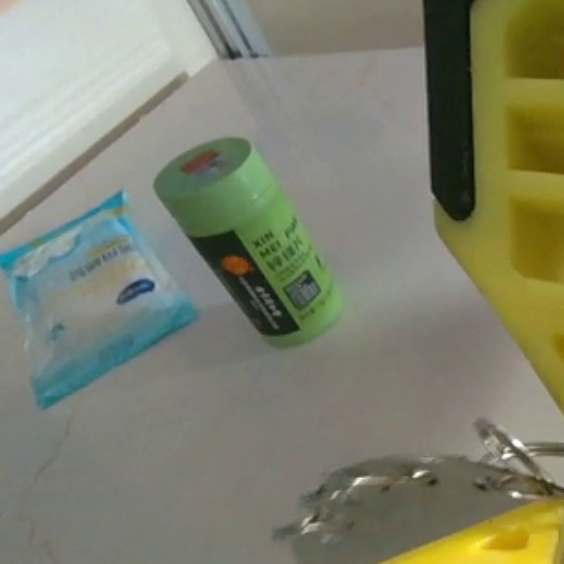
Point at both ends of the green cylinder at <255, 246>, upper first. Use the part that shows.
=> <195, 146> and <312, 339>
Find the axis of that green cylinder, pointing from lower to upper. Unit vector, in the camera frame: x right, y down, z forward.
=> [-0.42, -0.74, -0.52]
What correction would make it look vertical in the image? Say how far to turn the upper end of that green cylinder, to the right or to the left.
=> turn it right by 31°
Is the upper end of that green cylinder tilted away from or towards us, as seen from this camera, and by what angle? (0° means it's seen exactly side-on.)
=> towards by 29°
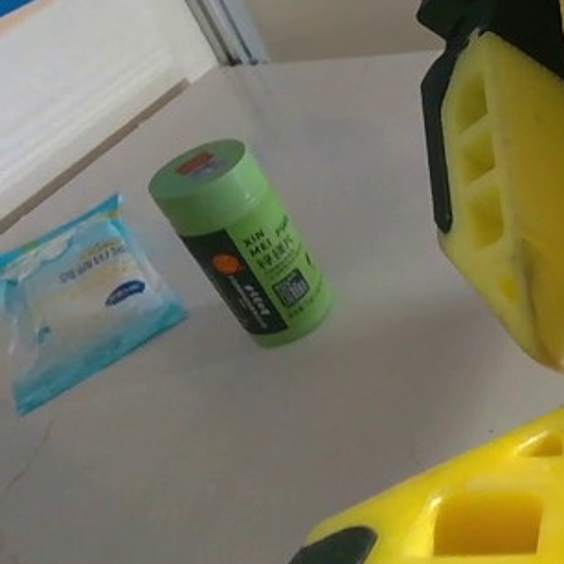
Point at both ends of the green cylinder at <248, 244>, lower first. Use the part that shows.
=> <301, 336> and <193, 148>
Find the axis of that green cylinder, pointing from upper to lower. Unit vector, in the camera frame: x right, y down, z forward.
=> [0.41, 0.75, 0.51]
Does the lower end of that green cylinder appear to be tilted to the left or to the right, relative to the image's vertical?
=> right
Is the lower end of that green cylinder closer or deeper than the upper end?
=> deeper
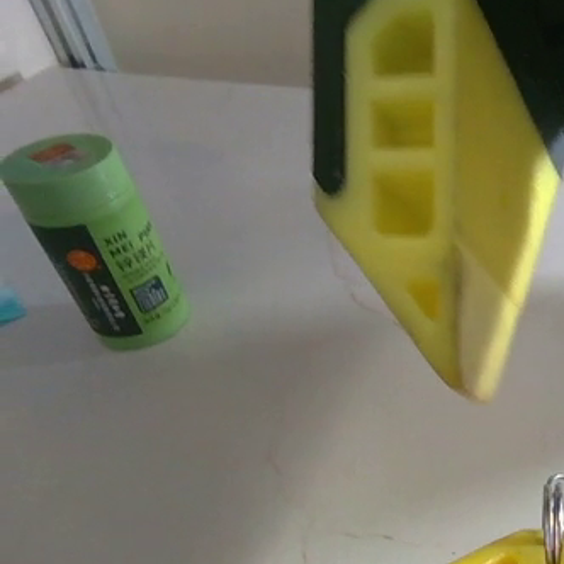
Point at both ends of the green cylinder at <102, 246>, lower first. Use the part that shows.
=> <151, 345> and <48, 138>
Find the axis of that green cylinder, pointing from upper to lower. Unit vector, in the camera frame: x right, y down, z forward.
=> [0.23, 0.80, 0.55]
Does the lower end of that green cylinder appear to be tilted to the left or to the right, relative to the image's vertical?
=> right
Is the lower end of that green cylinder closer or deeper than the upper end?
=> deeper
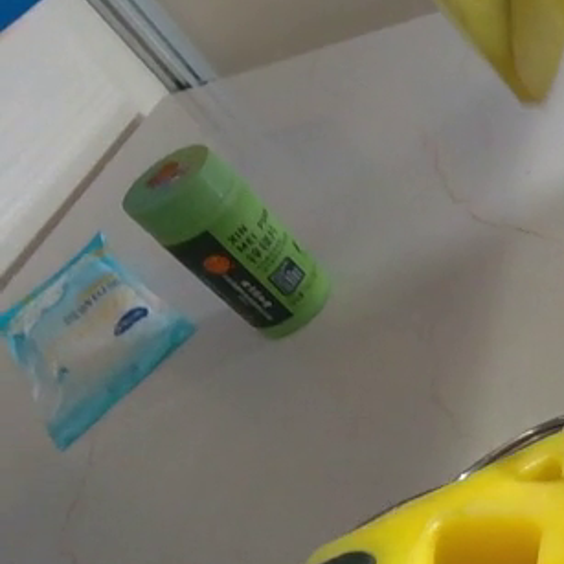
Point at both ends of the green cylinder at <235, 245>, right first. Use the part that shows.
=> <311, 318> and <152, 166>
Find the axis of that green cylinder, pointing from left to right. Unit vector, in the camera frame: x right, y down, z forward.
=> [0.60, 0.63, 0.49]
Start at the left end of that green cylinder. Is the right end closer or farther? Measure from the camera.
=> farther
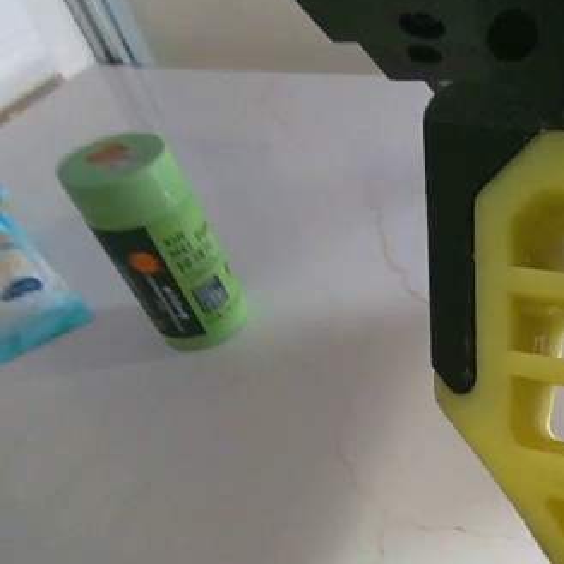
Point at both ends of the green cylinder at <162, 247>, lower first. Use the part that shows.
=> <218, 342> and <99, 140>
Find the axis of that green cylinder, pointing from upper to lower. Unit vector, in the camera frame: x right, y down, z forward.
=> [0.32, 0.78, 0.54]
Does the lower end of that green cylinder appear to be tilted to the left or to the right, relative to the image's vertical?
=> right
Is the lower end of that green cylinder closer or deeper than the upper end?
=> deeper
